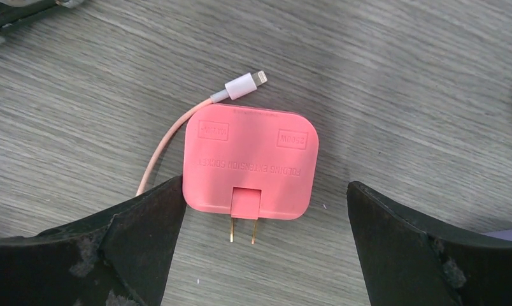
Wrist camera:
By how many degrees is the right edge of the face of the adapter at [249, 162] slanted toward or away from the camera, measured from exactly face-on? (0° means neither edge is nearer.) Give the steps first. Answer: Normal (right, down, forward): [-0.01, 0.19, -0.98]
Result: Toward the camera by 2°
